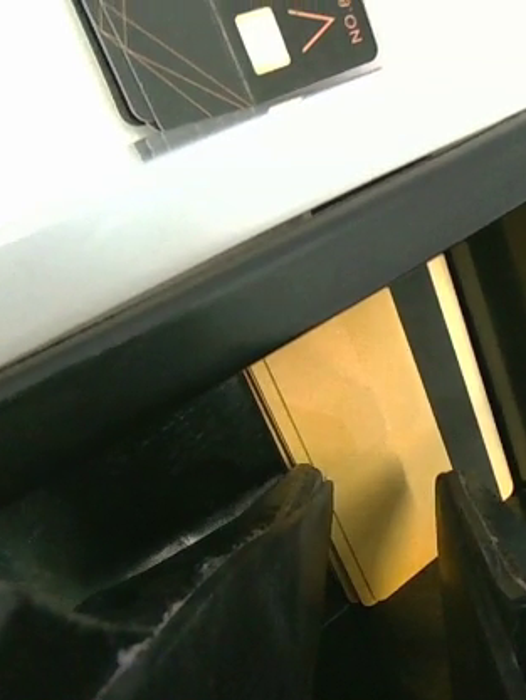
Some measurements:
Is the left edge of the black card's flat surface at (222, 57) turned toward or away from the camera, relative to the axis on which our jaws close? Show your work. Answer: Normal (right, down, forward): [0.34, 0.10, -0.93]
Line between the fingertips: [0.98, 0.00, -0.19]
Result: toward the camera
